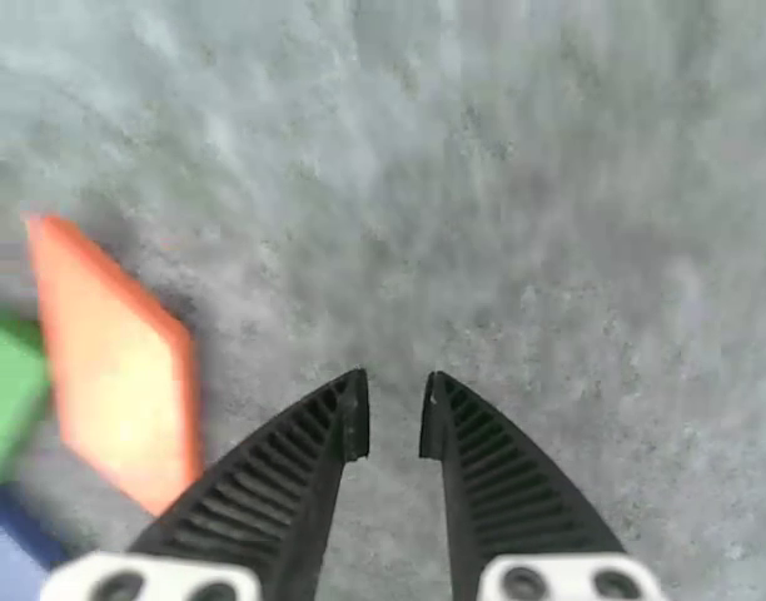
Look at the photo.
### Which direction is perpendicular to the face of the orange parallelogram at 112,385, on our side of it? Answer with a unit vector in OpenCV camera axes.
x=-0.05, y=0.24, z=-0.97

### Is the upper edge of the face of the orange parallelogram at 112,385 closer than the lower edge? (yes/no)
Yes

